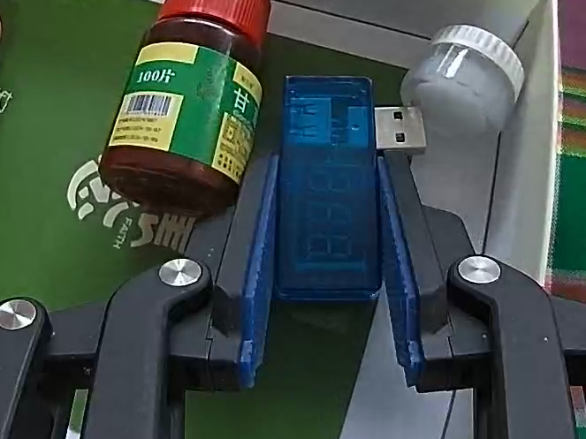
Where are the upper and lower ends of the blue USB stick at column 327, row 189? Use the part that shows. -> column 330, row 77 and column 325, row 301
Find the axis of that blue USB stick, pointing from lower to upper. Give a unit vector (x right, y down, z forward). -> [0.05, -0.96, 0.26]
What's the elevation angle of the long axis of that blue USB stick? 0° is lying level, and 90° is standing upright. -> 2 degrees.
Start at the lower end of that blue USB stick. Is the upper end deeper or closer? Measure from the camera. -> Deeper.
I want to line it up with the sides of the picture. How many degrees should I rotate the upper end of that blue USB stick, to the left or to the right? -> Turn it 1 degree left.
